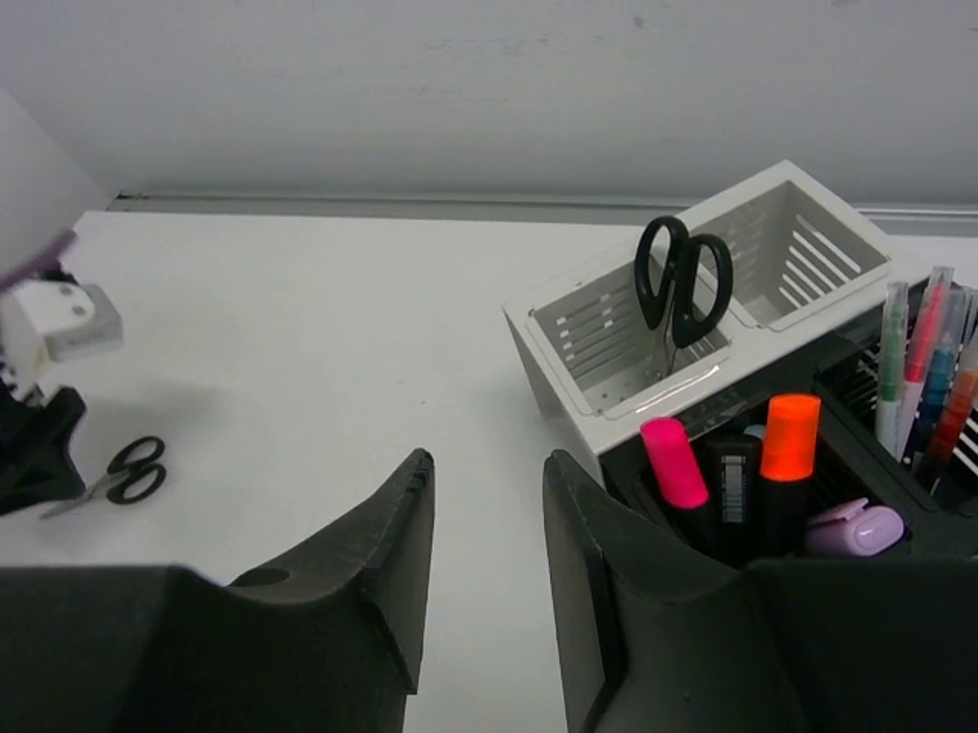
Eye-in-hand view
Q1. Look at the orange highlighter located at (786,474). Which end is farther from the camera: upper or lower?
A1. The lower end.

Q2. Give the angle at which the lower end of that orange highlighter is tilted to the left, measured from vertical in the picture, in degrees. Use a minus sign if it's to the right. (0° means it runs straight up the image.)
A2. 7

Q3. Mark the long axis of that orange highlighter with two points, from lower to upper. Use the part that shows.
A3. (776,558) and (795,393)

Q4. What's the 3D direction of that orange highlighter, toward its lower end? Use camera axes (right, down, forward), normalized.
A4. x=0.02, y=0.97, z=0.24

